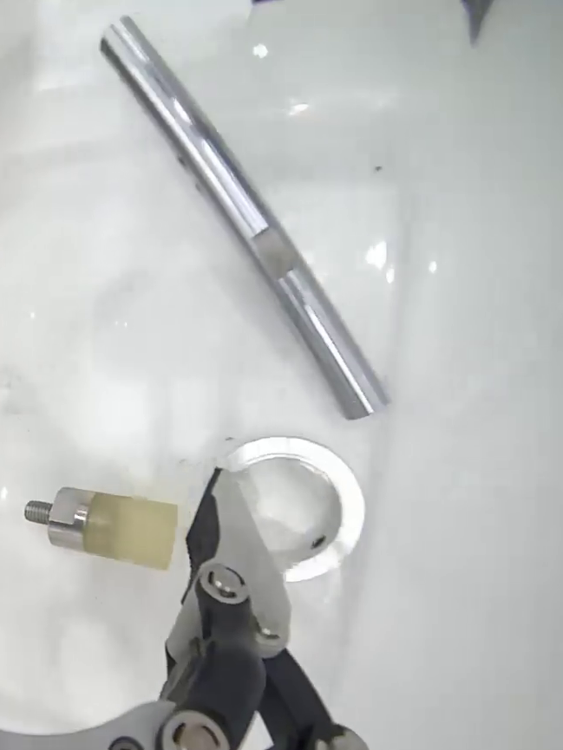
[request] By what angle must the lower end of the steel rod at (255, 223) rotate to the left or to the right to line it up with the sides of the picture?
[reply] Turn it left by 33 degrees.
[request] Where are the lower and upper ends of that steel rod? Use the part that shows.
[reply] (370, 414) and (114, 20)
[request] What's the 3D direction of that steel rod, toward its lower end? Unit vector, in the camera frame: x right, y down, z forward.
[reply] [0.49, 0.87, 0.08]
